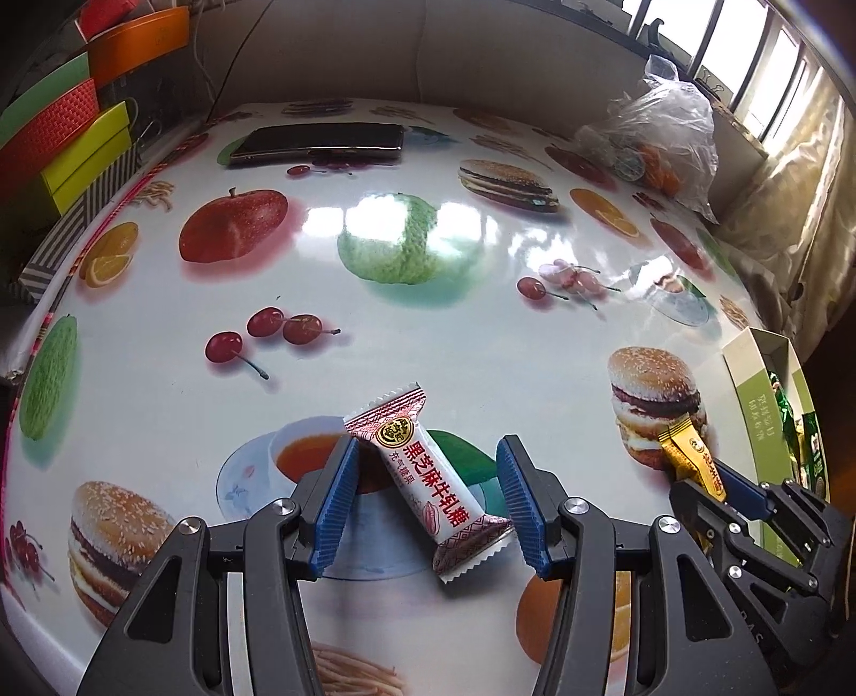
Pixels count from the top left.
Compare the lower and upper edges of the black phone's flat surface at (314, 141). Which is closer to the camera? The lower edge.
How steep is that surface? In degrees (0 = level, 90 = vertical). 2°.
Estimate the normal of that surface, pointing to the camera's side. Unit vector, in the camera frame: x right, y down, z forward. x=0.14, y=-0.50, z=-0.86
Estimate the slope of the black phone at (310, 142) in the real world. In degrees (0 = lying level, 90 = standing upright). 1°.
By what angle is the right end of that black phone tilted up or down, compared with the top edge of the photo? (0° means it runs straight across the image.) 2° up.
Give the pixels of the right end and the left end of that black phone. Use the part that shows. (403, 144) and (218, 152)
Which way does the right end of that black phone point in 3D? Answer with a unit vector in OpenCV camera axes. x=0.99, y=0.06, z=0.14
